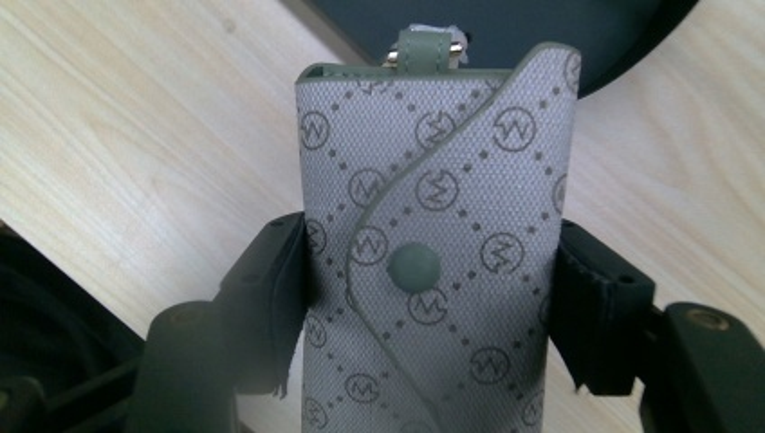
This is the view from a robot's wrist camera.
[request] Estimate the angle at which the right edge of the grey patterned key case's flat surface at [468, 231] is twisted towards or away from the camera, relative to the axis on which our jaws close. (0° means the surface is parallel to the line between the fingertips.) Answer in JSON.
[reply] {"direction": "towards", "degrees": 9}
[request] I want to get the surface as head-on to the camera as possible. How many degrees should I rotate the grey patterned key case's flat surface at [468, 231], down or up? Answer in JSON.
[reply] {"turn": "up", "degrees": 12}
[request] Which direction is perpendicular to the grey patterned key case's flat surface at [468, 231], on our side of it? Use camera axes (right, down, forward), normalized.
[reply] [-0.16, 0.18, -0.97]
